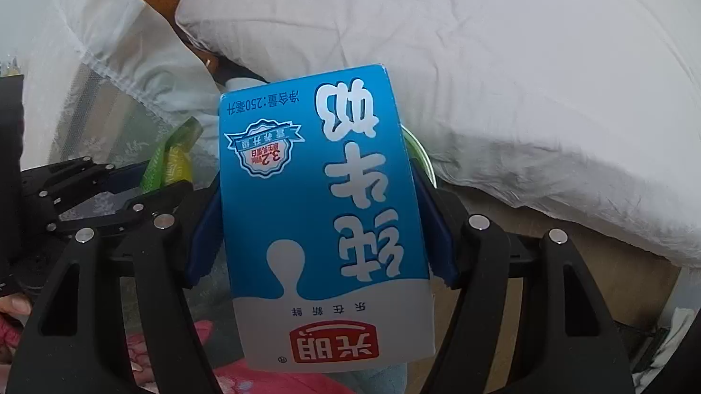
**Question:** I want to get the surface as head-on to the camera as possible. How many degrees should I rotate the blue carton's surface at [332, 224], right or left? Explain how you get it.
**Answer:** Normal (right, down, forward): [-0.04, -0.07, -1.00]
Result: Turn it right by 5°

